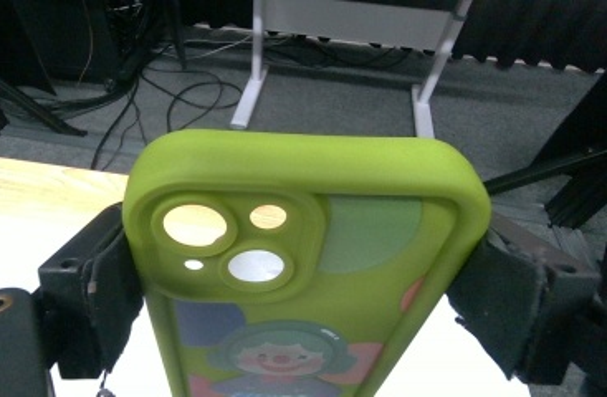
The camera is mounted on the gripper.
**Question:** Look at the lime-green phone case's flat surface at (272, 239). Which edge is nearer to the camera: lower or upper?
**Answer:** upper

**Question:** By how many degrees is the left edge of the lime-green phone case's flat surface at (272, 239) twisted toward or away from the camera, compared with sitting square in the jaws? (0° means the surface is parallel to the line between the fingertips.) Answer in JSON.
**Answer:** {"direction": "none", "degrees": 0}

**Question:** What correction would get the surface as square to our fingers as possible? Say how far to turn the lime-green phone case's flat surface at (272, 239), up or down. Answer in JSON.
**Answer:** {"turn": "up", "degrees": 19}

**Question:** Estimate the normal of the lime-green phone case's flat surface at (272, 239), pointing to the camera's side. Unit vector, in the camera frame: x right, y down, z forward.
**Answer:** [0.10, 0.60, -0.79]

